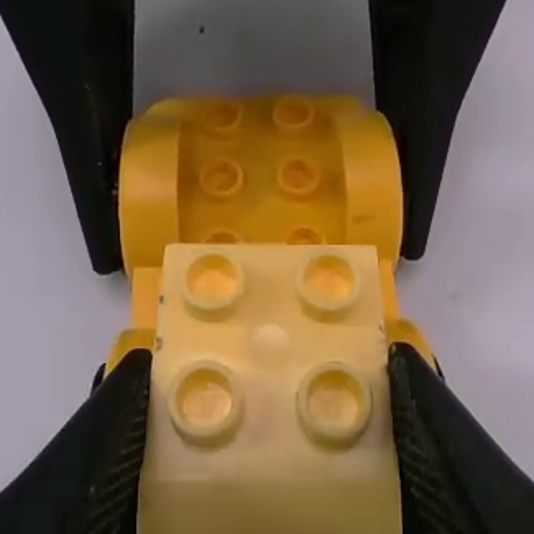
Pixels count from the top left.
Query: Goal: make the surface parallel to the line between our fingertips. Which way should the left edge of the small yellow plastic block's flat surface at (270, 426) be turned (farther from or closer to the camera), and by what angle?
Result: Turn it 2 degrees farther from the camera.
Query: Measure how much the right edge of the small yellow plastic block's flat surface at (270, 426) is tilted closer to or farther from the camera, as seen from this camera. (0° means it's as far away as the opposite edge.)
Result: 2 degrees farther from the camera.
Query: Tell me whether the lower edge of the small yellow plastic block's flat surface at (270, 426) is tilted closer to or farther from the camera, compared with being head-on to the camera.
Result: Closer to the camera.
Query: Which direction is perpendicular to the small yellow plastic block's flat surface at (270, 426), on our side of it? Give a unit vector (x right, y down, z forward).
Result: x=0.03, y=-0.41, z=-0.91
